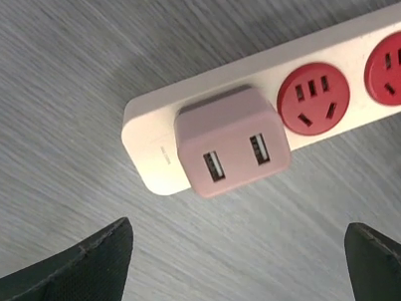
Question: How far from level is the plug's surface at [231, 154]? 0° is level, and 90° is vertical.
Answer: 9 degrees

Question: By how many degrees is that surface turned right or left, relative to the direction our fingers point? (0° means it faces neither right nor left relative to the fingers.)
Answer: 8 degrees right

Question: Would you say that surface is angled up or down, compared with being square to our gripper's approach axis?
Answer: Up

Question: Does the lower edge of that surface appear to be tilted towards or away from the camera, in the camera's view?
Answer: Away

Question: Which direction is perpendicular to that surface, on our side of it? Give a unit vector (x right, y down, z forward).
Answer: [0.02, 0.30, -0.95]

